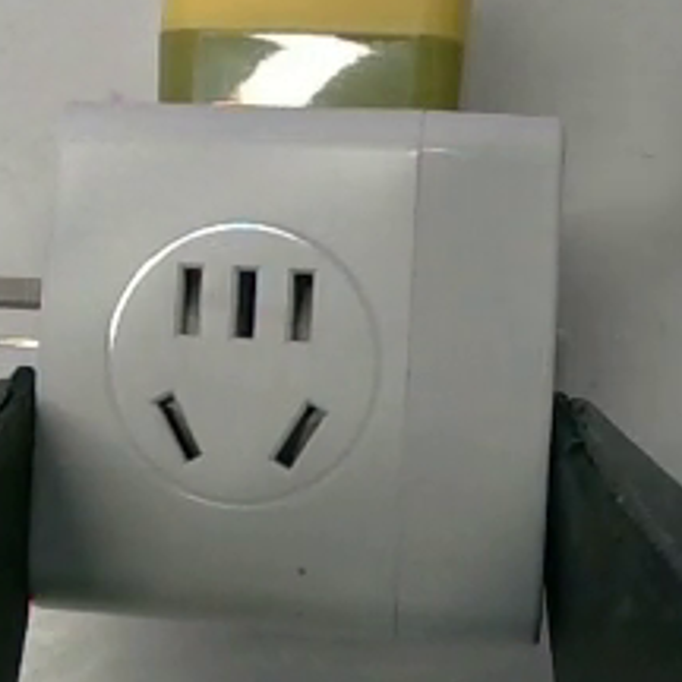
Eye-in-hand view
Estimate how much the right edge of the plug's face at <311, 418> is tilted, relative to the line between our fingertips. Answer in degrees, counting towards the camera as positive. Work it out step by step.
Normal (right, down, forward): (-0.08, -0.08, -0.99)
Line between the fingertips: (1.00, 0.01, -0.02)
Result: 4

